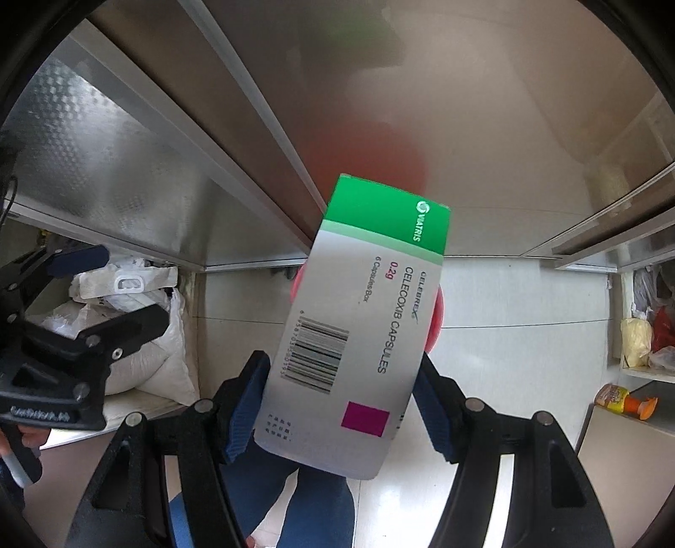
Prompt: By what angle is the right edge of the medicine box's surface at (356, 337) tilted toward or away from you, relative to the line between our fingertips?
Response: Toward by 1 deg.

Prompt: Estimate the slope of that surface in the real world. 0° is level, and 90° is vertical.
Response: 11 deg.

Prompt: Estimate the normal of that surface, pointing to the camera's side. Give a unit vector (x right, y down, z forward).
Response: x=-0.02, y=-0.30, z=-0.95

